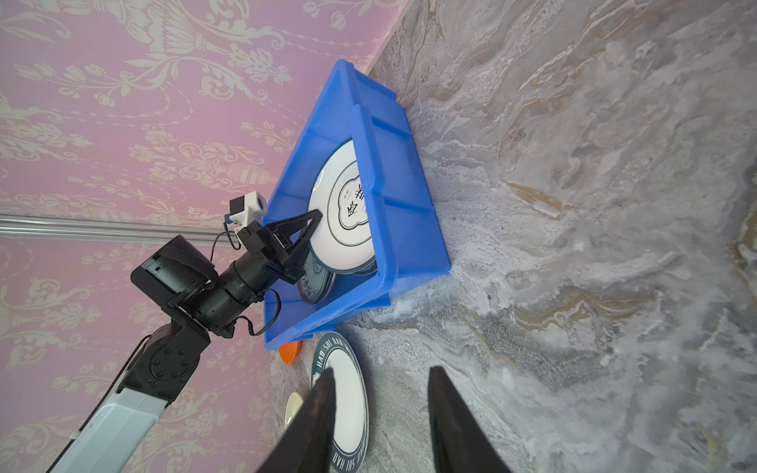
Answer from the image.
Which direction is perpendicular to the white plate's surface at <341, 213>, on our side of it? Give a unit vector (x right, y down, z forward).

[-0.59, -0.20, -0.78]

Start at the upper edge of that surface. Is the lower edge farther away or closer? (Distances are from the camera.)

closer

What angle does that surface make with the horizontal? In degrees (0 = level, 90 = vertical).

18 degrees

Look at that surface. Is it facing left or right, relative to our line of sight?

left

